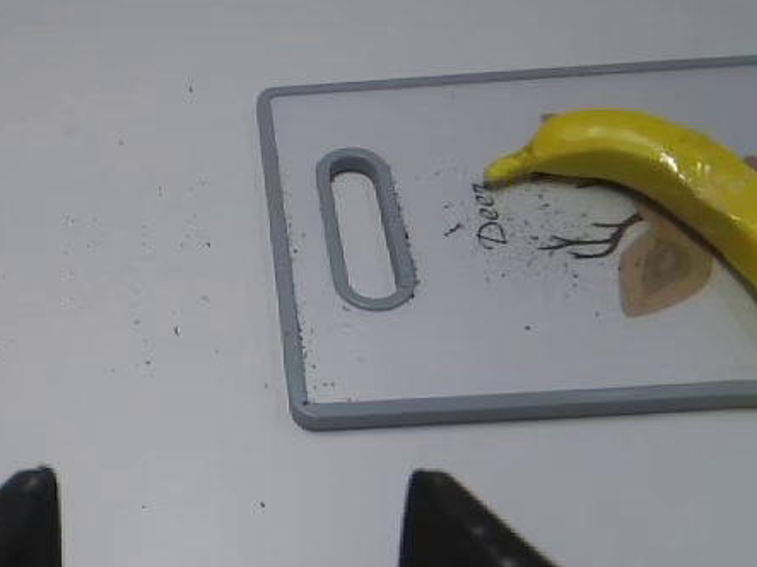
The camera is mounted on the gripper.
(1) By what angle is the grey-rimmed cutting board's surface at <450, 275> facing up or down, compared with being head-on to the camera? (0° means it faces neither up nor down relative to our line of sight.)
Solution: 39 deg up
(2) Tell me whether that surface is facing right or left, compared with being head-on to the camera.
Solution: right
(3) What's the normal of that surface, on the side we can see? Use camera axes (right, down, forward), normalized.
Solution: x=0.10, y=-0.62, z=-0.78
